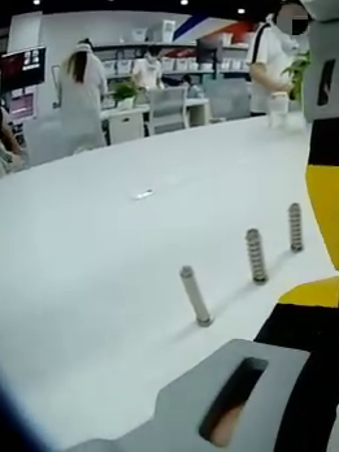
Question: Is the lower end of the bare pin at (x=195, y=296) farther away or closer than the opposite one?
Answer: Farther away.

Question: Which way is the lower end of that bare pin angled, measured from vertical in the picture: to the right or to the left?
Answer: To the right.

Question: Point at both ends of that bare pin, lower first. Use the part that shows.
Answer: (x=208, y=326) and (x=183, y=265)

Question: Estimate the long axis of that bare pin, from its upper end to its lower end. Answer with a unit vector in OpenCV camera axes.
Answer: x=0.21, y=0.86, z=0.46

